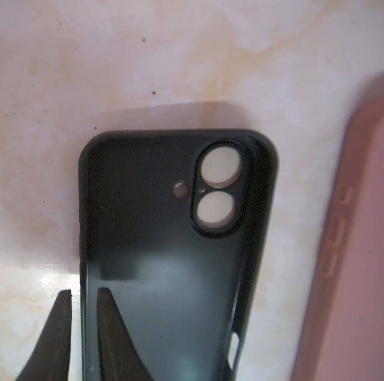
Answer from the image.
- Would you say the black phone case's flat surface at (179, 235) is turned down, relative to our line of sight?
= yes
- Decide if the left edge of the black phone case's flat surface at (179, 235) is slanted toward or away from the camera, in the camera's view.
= toward
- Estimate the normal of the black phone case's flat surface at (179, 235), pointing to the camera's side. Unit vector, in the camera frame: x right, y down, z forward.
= [0.37, 0.26, -0.89]
